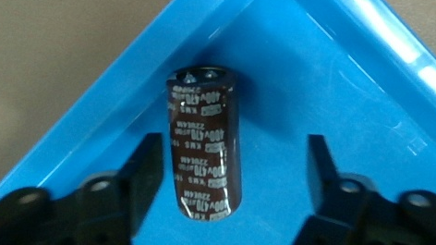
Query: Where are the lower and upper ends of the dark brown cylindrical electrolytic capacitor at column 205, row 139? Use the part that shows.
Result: column 212, row 220 and column 198, row 66
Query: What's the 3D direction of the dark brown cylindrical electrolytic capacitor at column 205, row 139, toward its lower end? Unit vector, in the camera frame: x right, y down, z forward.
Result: [0.09, 0.89, 0.44]
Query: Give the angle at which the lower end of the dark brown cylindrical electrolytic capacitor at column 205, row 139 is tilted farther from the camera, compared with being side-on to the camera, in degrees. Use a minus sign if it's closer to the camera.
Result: 30
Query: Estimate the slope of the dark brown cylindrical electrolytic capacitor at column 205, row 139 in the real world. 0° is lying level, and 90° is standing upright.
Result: 0 deg.
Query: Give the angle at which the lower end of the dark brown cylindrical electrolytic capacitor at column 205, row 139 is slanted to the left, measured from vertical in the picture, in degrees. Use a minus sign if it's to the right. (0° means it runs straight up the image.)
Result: -5
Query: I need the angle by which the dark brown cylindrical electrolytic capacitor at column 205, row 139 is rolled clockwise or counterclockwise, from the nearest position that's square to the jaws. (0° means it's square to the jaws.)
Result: Counterclockwise by 2 deg.
